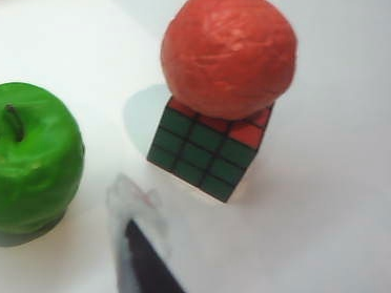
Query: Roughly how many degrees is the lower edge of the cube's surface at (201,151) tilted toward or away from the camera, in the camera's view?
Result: 45 degrees away from the camera
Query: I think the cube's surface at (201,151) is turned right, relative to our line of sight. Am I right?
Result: no
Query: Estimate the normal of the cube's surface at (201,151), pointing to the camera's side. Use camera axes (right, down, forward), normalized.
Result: x=-0.34, y=0.66, z=-0.67
